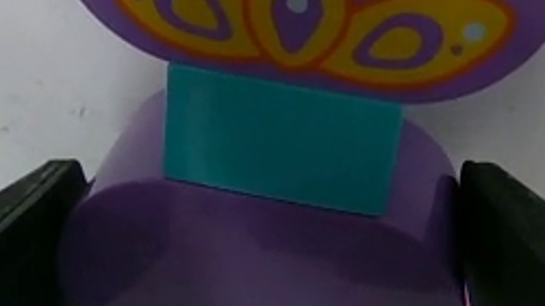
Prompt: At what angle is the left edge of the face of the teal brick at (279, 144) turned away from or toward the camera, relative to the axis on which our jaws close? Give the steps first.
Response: Normal (right, down, forward): (-0.18, 0.59, -0.78)
Line between the fingertips: (1.00, -0.01, -0.04)
Result: away from the camera by 9°

